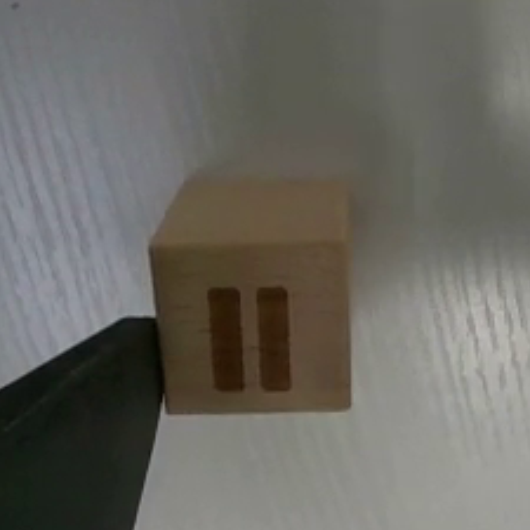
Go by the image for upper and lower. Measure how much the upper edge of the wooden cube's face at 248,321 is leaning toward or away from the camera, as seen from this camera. Toward the camera by 25°.
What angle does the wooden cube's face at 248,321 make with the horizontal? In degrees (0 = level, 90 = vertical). 3°.
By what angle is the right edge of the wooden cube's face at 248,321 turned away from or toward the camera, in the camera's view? Toward the camera by 8°.
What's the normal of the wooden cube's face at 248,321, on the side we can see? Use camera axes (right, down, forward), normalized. (-0.11, 0.36, -0.93)
